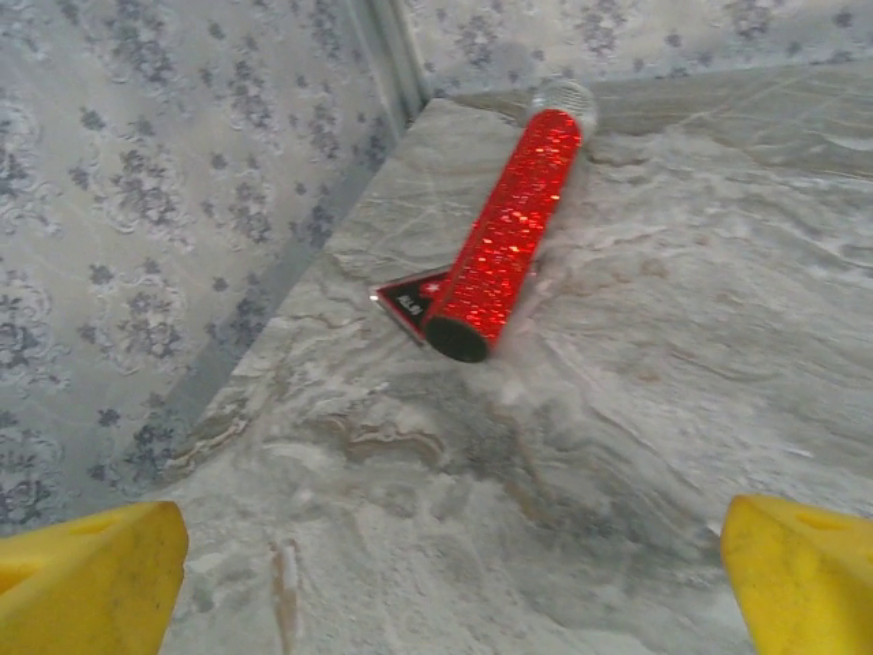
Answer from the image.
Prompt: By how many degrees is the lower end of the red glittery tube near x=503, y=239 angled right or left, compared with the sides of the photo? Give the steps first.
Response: Ends: lower x=446, y=355; upper x=565, y=112
Result: Left by 26 deg.

